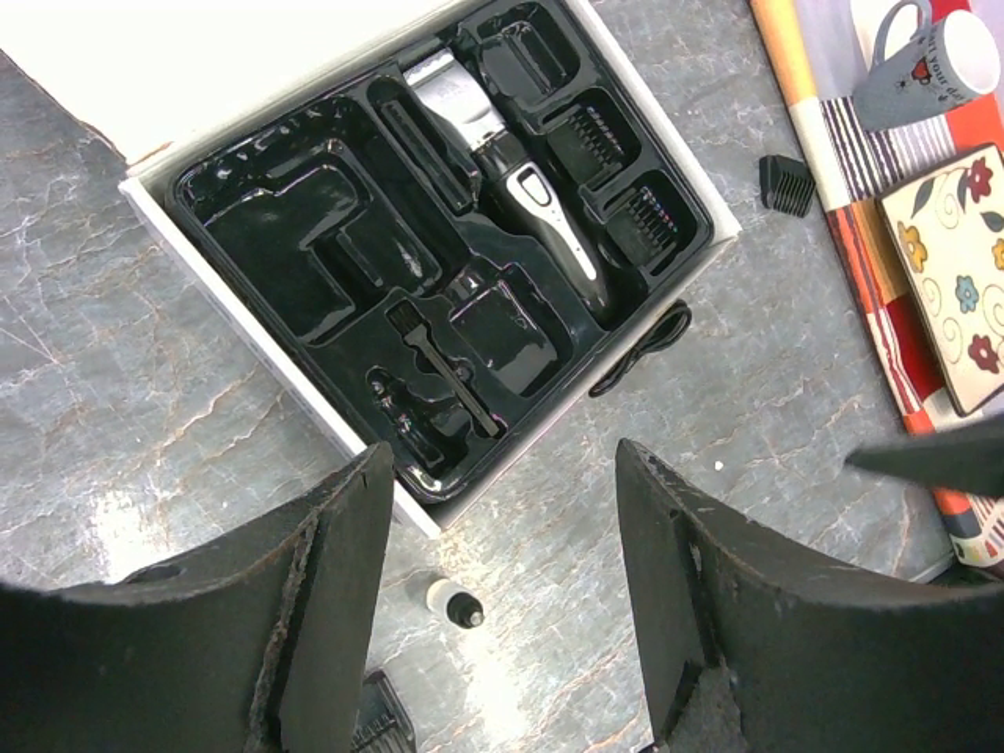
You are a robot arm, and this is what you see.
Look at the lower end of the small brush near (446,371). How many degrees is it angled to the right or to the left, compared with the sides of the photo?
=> 39° to the right
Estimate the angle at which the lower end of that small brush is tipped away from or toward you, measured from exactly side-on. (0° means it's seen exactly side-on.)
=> 5° away from me
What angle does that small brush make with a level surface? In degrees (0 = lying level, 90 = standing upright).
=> 1°
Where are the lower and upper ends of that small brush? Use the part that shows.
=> (496,435) and (394,306)
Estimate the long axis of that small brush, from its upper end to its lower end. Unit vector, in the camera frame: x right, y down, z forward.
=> x=0.61, y=0.78, z=0.14
